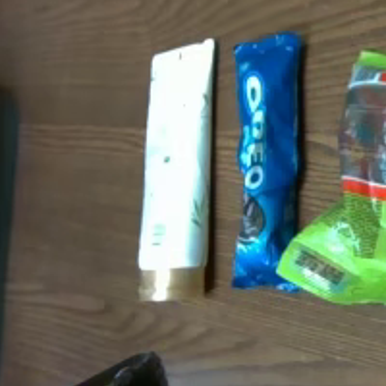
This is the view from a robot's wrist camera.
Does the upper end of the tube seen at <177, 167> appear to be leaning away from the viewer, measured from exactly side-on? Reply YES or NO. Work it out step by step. Ends: upper <183, 36>; lower <172, 300>
Axis, lower to upper (right, down, forward): [0.02, -0.97, 0.23]
Result: YES
